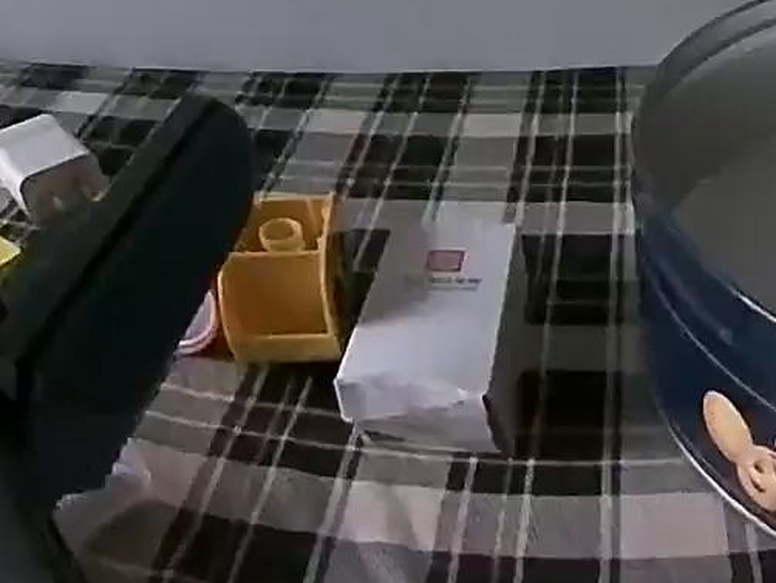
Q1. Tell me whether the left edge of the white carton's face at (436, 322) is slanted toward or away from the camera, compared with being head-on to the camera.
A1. Away.

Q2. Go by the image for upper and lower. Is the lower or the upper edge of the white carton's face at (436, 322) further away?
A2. Upper.

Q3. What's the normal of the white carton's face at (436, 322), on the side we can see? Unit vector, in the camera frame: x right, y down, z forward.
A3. (-0.14, -0.76, -0.63)

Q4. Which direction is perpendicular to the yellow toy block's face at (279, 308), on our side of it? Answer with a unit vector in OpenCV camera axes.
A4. (0.09, 0.24, -0.97)

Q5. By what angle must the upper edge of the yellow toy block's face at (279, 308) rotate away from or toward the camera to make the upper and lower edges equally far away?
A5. Turn it 15 deg away from the camera.

